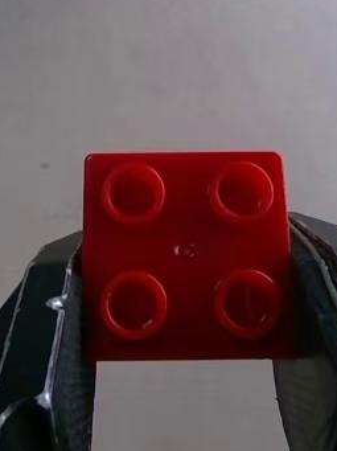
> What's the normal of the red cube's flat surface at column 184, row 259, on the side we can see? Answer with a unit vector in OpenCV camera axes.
[0.00, -0.14, -0.99]
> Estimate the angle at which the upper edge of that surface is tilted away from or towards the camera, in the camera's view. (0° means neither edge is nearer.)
4° away
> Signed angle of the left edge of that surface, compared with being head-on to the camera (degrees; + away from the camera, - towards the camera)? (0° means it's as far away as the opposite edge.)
-2
